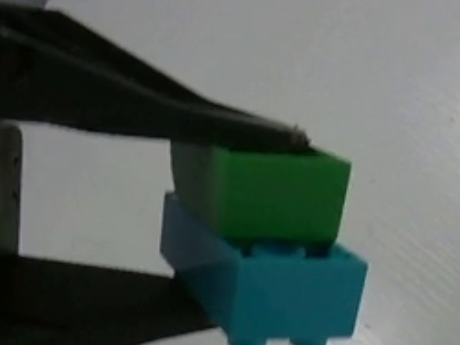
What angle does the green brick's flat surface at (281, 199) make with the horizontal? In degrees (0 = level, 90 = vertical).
62°.
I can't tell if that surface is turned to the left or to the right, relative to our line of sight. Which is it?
Right.
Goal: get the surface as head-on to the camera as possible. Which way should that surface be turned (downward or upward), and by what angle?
Turn it up by 12°.
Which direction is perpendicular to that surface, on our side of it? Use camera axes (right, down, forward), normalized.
(0.29, 0.15, -0.95)
